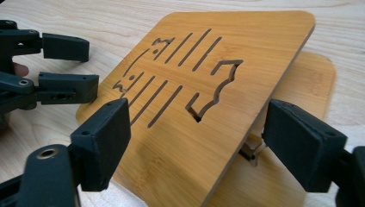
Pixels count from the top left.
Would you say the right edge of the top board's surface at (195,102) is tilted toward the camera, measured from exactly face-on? Yep
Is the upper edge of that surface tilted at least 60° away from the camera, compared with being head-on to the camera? Nope
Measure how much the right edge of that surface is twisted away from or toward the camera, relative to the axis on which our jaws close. 25° toward the camera
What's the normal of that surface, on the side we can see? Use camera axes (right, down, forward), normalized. x=-0.41, y=-0.54, z=-0.73
